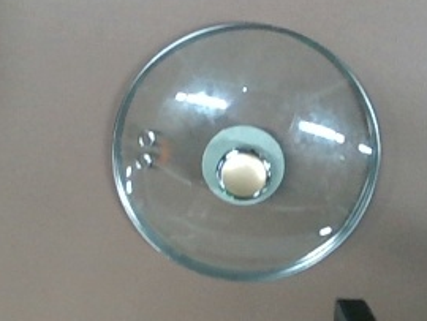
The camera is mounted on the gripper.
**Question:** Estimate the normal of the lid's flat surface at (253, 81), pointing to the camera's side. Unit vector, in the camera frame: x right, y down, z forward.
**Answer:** (-0.02, 0.27, -0.96)

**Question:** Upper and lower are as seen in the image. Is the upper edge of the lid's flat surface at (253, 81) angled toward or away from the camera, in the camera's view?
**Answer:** Toward

